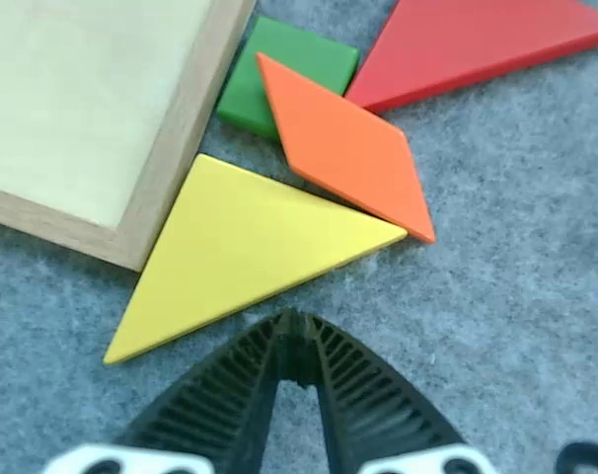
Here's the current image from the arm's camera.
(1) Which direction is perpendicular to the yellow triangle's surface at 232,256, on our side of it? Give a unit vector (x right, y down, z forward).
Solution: [-0.10, -0.18, -0.98]
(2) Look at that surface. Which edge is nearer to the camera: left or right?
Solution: right
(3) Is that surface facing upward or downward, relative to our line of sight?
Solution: up
